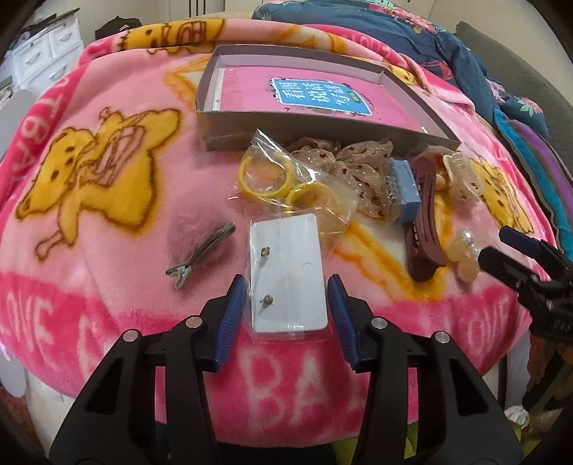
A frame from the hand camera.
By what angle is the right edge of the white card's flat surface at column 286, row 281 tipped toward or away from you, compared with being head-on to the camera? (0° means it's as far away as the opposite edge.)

6 deg toward me

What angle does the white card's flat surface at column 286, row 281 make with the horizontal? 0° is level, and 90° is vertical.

14 deg

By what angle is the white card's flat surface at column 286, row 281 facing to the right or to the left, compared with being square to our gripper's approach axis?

9 deg to the left

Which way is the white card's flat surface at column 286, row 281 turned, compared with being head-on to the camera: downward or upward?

Upward

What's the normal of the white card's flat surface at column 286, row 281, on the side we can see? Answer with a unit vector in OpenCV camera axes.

[-0.10, -0.47, -0.88]

